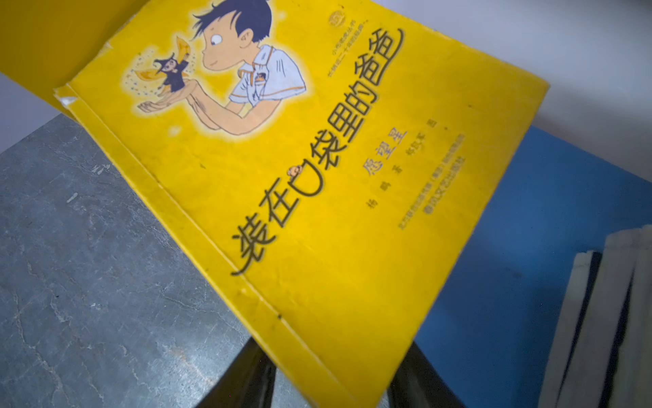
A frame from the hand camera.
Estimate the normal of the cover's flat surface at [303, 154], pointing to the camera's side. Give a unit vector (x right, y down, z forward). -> x=-0.11, y=-0.32, z=-0.94
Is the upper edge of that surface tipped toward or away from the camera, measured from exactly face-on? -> away from the camera
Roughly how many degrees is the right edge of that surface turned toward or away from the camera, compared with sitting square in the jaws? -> toward the camera by 6 degrees
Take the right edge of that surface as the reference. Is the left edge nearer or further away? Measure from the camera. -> further away
